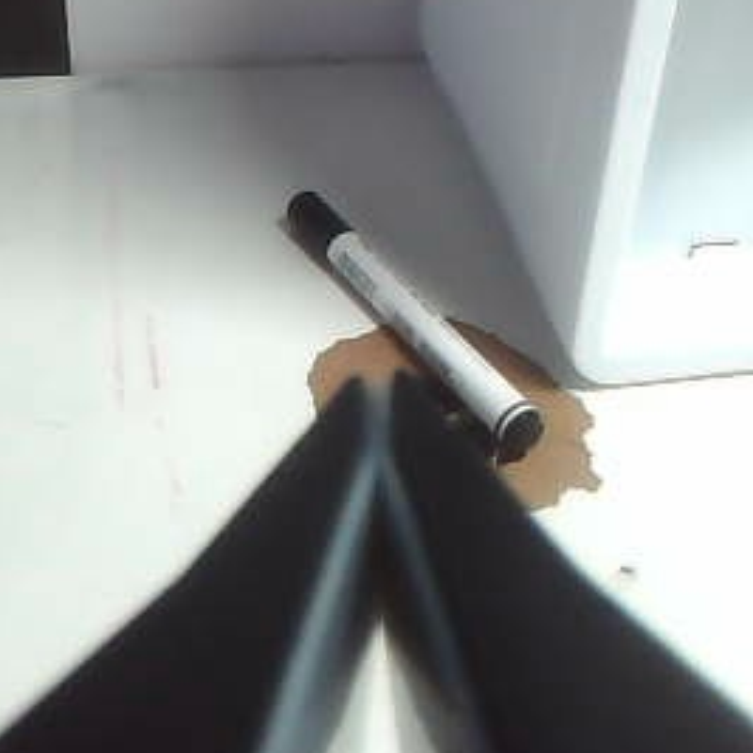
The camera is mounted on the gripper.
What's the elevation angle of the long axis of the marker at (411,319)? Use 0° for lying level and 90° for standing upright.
0 deg

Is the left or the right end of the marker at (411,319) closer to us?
Right

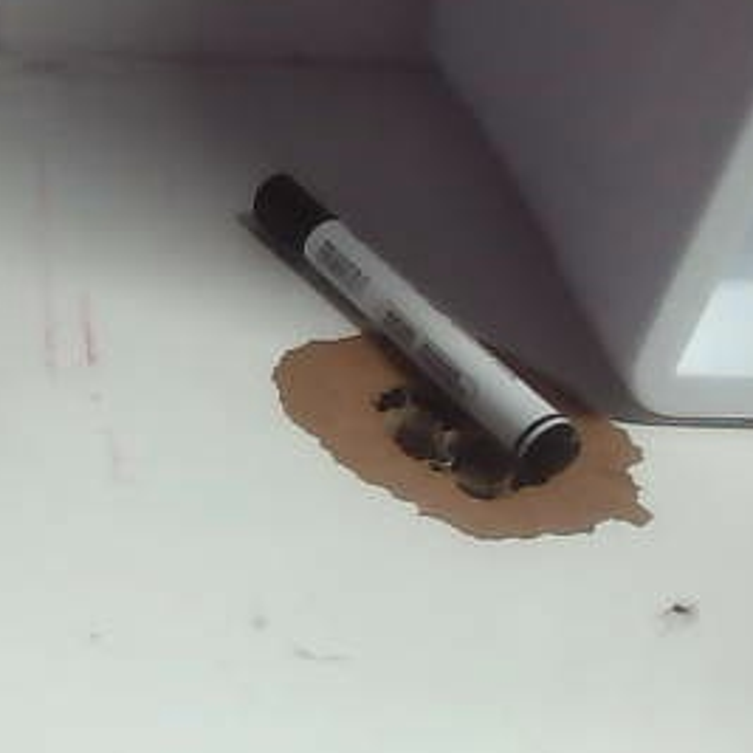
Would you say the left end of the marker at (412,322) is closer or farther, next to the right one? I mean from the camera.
Farther

